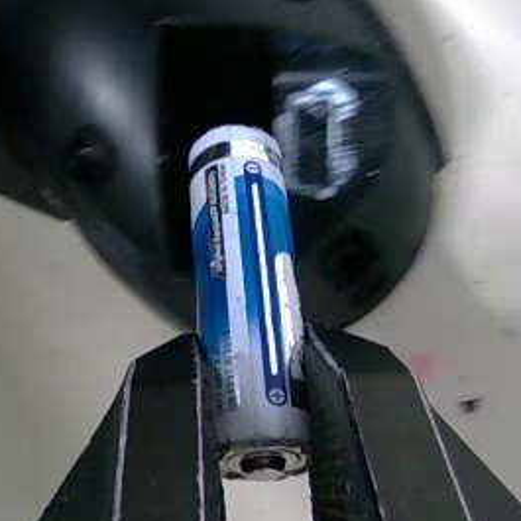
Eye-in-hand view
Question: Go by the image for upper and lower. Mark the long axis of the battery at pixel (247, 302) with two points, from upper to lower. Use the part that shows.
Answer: (229, 125) and (264, 479)

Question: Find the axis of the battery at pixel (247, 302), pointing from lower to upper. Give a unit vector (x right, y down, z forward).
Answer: (-0.09, -0.78, 0.62)

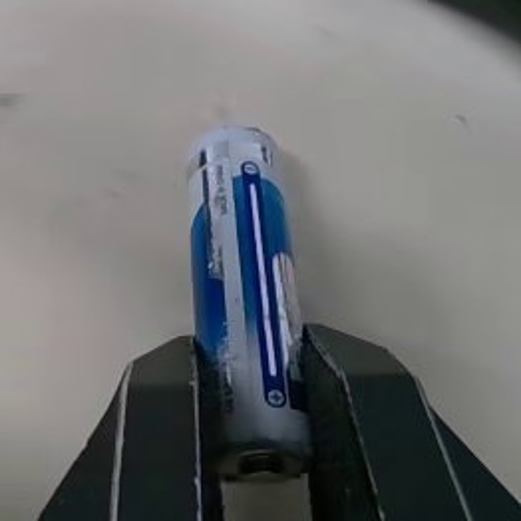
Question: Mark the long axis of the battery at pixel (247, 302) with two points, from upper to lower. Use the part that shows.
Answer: (234, 125) and (259, 479)

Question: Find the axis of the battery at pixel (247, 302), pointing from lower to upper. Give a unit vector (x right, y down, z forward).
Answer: (-0.07, -0.70, 0.71)

